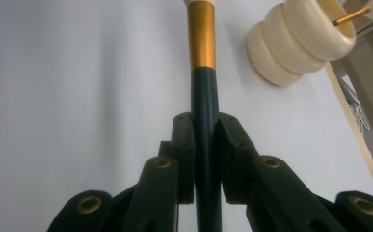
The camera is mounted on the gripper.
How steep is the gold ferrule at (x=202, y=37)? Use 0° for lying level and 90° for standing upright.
14°
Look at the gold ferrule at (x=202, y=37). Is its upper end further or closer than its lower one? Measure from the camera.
further
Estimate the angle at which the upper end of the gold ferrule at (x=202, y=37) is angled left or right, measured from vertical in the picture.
left by 2°
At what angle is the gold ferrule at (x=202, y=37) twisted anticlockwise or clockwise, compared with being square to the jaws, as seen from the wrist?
anticlockwise by 2°
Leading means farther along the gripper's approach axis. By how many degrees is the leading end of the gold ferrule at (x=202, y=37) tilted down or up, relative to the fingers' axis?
up by 65°
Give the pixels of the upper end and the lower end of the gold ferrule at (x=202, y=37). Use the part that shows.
(x=201, y=0) and (x=203, y=69)
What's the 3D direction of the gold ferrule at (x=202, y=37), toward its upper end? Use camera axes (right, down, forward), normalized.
x=-0.03, y=-0.99, z=0.12
